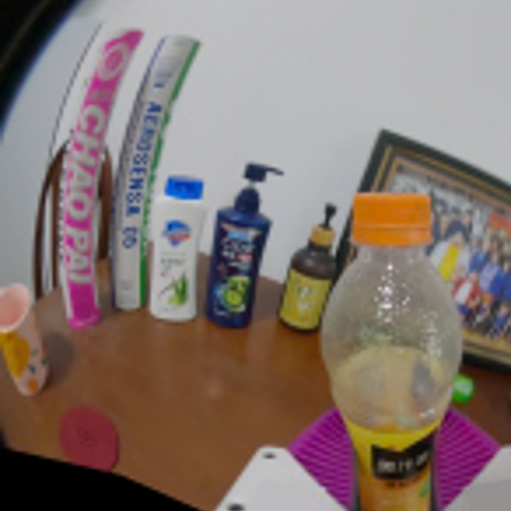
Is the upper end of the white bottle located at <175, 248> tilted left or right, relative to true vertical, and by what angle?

left by 1°

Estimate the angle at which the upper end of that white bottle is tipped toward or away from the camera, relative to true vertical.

0°

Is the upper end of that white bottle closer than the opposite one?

yes

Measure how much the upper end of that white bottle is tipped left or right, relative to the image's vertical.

right by 4°

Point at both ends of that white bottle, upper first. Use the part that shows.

<184, 177> and <173, 320>

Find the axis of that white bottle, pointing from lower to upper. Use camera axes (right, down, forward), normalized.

(0.17, -0.91, -0.37)

